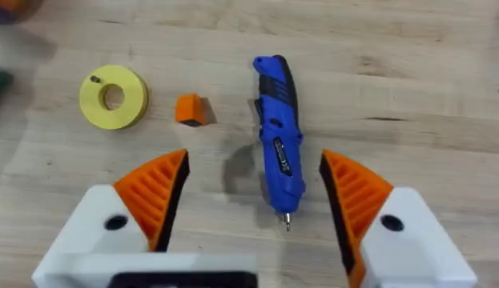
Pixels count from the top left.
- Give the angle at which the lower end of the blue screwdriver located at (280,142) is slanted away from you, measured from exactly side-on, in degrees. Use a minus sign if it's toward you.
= -3
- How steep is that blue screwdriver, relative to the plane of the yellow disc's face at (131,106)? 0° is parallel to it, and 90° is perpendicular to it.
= 2 degrees
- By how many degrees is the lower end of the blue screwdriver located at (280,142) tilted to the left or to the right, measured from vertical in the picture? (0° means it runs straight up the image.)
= right by 4 degrees
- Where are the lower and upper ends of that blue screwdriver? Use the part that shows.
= (287,230) and (274,55)
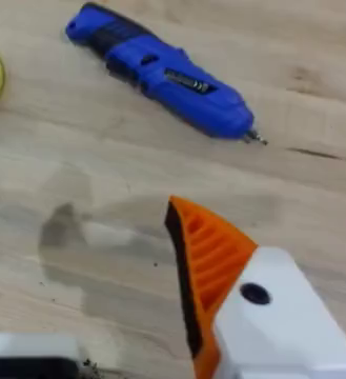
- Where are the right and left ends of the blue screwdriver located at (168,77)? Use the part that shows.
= (264,146) and (75,12)
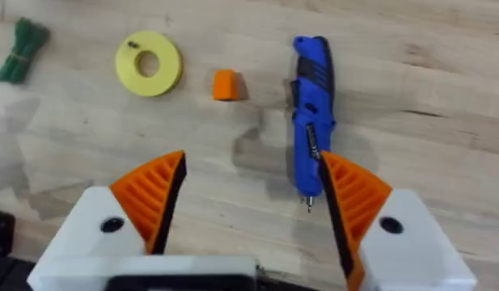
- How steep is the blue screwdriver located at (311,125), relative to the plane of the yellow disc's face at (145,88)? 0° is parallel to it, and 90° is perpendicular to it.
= 2 degrees
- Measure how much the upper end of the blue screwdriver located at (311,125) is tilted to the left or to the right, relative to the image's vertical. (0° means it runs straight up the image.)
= right by 3 degrees
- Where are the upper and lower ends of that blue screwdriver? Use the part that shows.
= (316,35) and (306,211)
